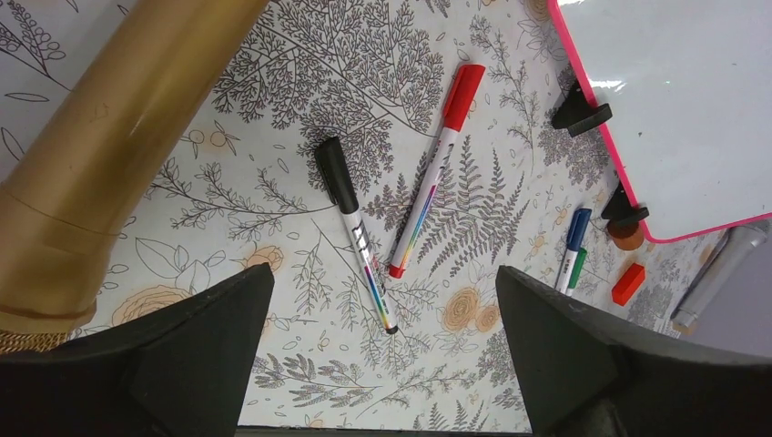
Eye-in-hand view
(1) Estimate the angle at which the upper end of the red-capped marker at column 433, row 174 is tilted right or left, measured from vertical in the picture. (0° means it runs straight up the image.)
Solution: 20 degrees right.
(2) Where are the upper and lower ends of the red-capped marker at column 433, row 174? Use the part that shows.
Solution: column 474, row 63 and column 395, row 277
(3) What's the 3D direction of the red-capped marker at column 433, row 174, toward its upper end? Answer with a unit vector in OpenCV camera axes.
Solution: x=0.33, y=-0.93, z=-0.13
